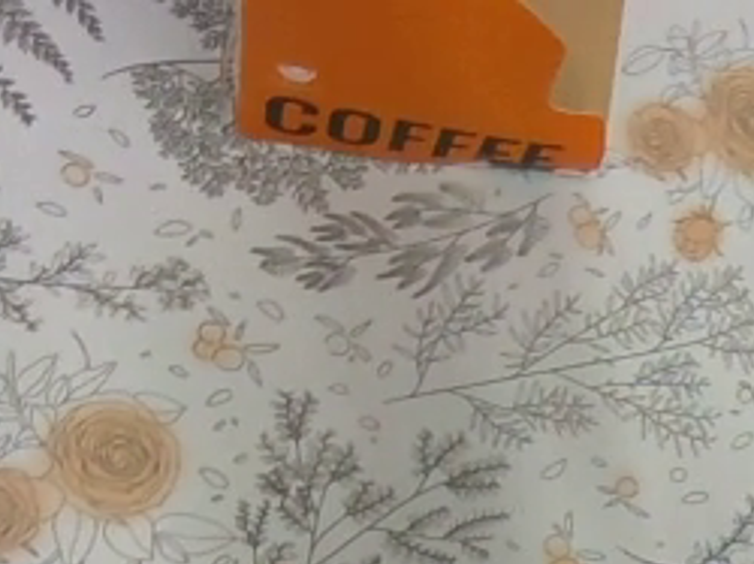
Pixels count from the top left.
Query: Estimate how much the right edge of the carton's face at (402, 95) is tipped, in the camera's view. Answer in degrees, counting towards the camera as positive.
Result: 5
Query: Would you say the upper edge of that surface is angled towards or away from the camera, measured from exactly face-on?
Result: Towards.
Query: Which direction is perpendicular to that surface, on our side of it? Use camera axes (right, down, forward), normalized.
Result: [-0.03, 0.93, -0.36]
